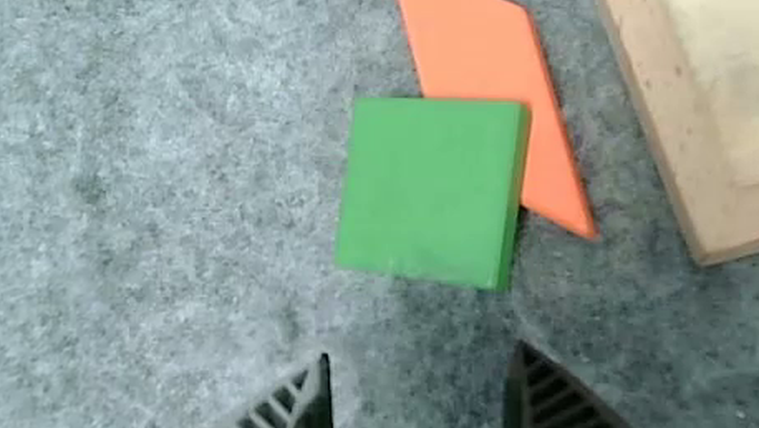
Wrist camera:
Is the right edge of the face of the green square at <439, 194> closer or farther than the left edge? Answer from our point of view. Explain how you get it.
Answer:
Normal (right, down, forward): [-0.26, -0.25, -0.93]
Result: closer
